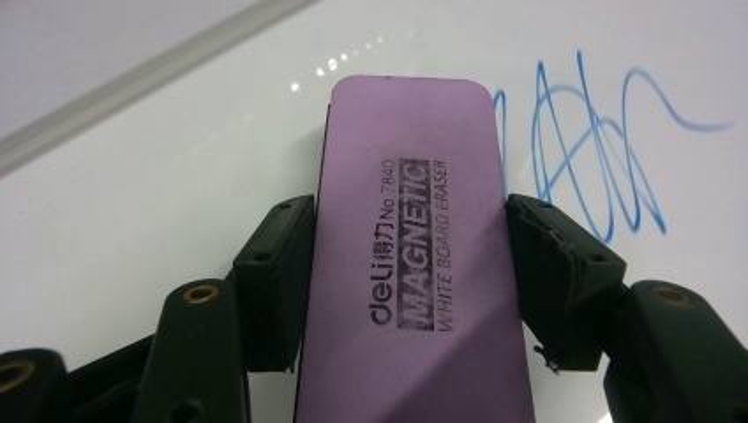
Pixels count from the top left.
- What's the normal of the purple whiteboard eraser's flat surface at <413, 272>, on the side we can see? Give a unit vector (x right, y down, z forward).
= (0.02, -0.42, -0.91)
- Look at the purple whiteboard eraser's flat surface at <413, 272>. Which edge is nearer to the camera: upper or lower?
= The lower edge
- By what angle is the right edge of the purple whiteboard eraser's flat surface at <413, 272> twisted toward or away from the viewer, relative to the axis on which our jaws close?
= Away from the viewer by 1°
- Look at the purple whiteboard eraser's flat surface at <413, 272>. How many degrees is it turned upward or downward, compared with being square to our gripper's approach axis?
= Upward by 42°
